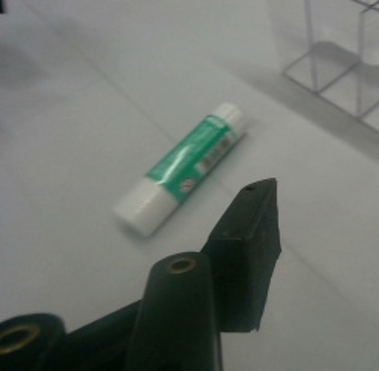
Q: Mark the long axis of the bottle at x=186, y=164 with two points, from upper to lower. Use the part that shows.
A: x=240, y=110 and x=127, y=224
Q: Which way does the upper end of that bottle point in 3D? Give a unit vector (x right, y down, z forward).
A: x=0.64, y=-0.73, z=0.21
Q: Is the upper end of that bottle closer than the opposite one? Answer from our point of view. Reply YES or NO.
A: NO
